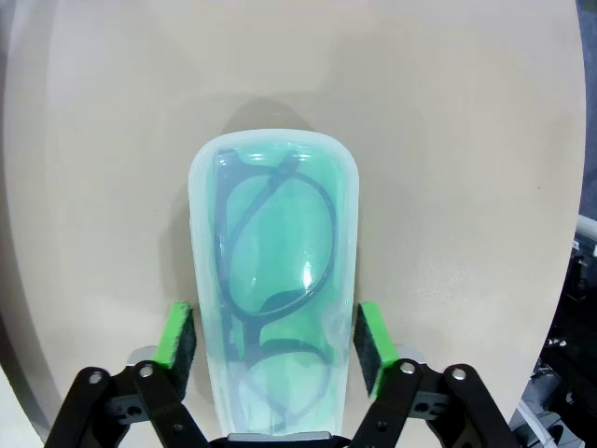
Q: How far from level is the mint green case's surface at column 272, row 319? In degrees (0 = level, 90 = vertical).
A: 2 degrees
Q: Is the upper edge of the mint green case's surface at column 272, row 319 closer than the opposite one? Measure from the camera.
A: yes
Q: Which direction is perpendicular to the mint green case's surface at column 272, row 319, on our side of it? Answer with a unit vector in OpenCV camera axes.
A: x=0.08, y=0.23, z=-0.97
